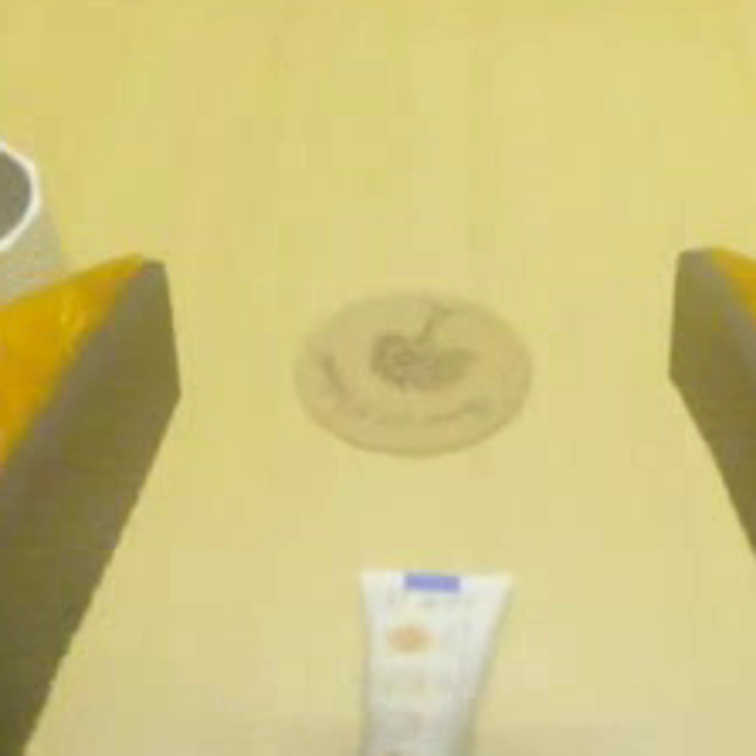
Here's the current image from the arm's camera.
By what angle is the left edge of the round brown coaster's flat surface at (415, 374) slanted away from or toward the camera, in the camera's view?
away from the camera by 2 degrees

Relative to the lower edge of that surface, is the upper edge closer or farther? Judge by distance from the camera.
farther

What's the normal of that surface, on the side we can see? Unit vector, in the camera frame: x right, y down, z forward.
x=-0.06, y=-0.50, z=-0.87

